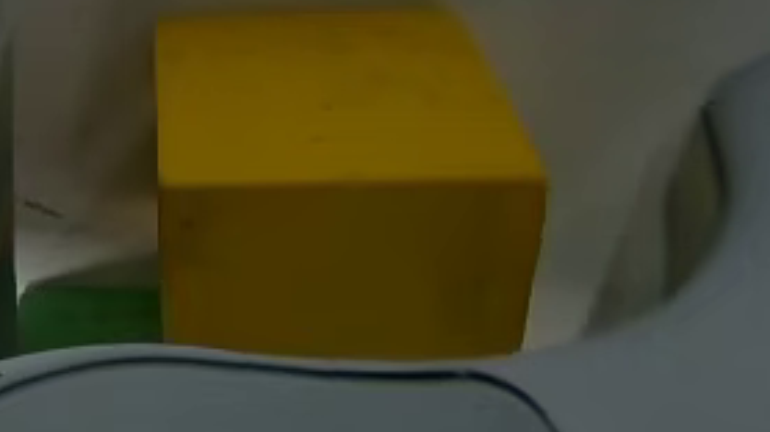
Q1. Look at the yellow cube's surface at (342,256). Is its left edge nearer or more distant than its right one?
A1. nearer

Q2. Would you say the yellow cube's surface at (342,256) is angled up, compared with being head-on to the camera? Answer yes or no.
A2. no

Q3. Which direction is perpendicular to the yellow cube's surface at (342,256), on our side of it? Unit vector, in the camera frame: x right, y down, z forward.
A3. (0.21, 0.47, -0.86)

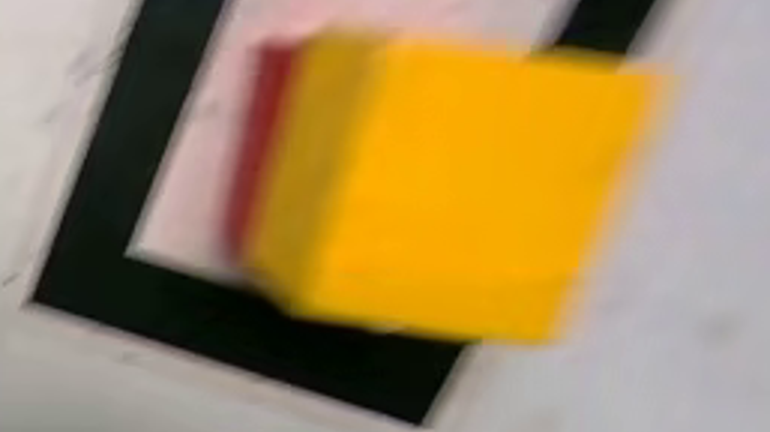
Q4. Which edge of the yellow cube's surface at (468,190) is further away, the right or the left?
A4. right

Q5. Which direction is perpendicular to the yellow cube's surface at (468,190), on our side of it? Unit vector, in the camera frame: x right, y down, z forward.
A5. (0.28, 0.18, -0.94)

